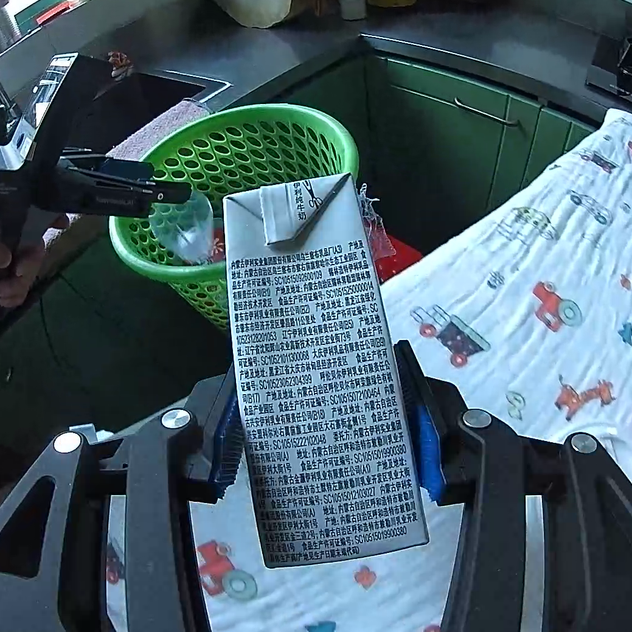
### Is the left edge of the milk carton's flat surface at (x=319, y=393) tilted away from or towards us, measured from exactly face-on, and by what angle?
3° away from us

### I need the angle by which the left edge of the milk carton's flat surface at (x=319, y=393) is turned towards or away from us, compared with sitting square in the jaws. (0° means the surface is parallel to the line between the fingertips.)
3° away from us

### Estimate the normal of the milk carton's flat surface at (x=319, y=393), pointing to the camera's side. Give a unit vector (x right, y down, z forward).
(-0.07, -0.27, -0.96)

